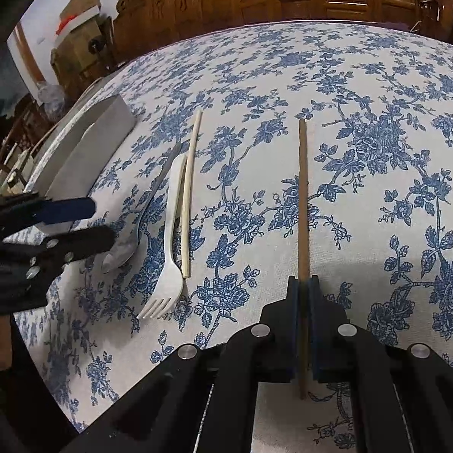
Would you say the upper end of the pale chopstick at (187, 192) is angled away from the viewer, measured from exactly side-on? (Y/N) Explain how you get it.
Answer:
Ends: upper (199, 108); lower (185, 278)
Axis, lower to upper (right, down, forward): (-0.06, -0.85, 0.53)
Result: Y
